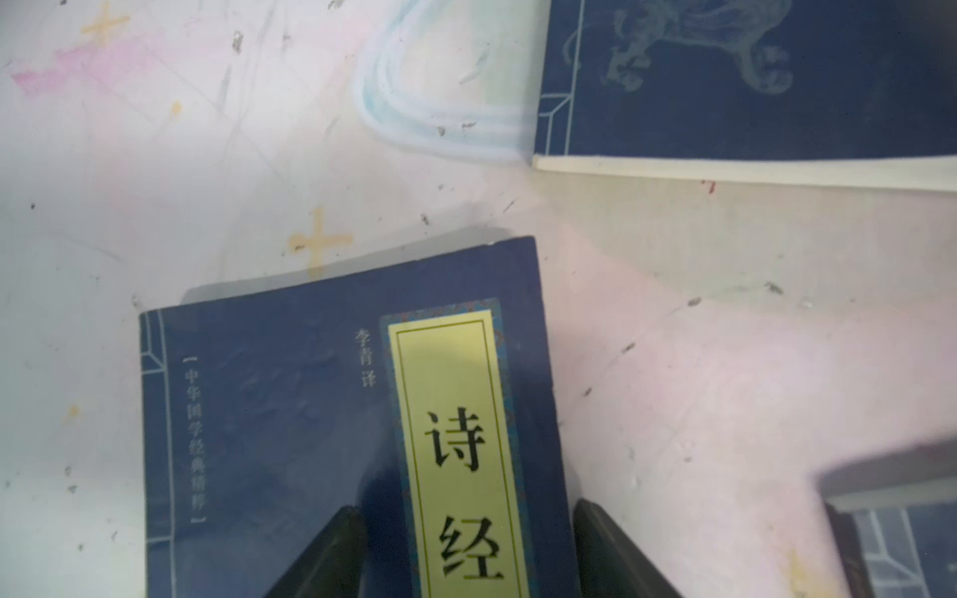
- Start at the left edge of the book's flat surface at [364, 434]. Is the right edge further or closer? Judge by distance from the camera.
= Closer.
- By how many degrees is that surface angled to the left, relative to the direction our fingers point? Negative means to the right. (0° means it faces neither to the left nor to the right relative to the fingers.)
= 10
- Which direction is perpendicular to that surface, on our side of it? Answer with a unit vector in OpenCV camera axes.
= (-0.12, -0.10, -0.99)
